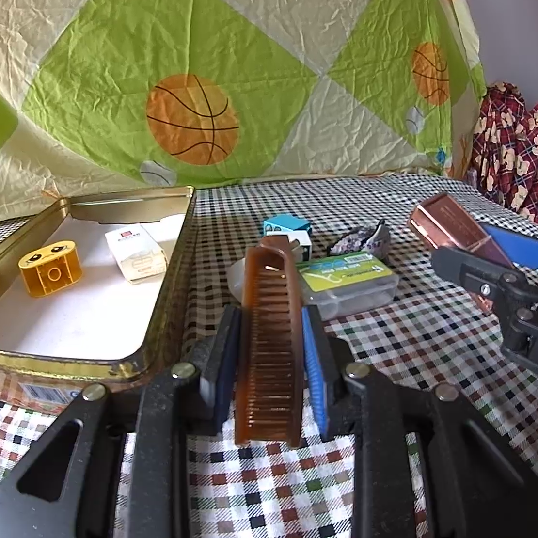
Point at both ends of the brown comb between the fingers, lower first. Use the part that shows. [269, 447] and [272, 235]
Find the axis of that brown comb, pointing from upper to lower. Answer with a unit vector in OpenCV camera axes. x=-0.02, y=0.81, z=-0.58
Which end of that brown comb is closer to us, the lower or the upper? the lower end
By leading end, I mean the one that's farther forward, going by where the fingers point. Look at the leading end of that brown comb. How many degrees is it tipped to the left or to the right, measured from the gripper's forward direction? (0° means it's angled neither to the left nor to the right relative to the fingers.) 1° to the right
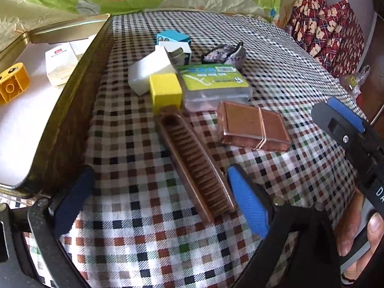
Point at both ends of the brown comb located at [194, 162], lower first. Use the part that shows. [222, 217] and [163, 107]
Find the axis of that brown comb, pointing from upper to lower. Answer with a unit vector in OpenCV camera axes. x=0.46, y=0.80, z=-0.37
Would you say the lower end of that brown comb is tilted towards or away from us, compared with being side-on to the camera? towards us
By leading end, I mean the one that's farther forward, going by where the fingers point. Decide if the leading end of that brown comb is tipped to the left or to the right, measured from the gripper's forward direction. to the left
